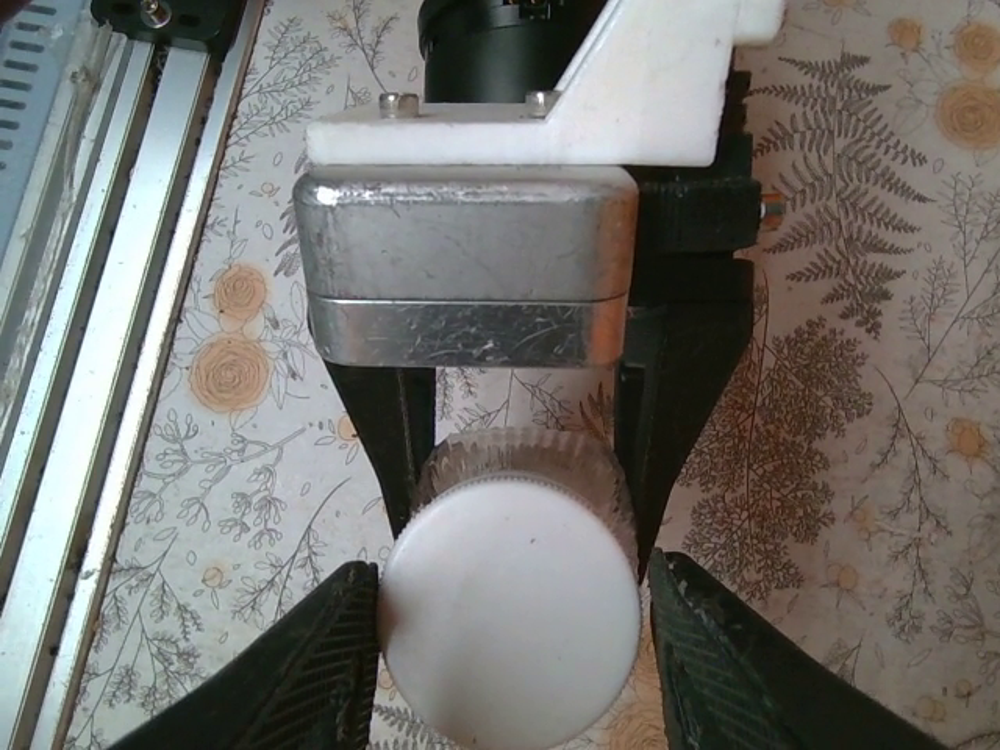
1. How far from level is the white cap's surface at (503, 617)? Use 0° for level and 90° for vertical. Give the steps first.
Normal (right, down, forward): (-0.03, -0.02, -1.00)
Up: (0.01, -0.16, -0.99)
Result: 8 degrees
